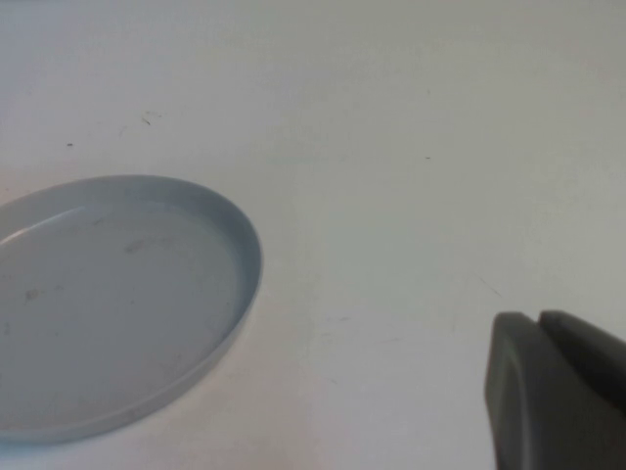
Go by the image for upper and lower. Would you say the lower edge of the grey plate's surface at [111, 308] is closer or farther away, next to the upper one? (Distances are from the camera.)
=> closer
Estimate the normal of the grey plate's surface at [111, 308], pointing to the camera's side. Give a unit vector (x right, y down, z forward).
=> x=-0.04, y=-0.76, z=-0.65
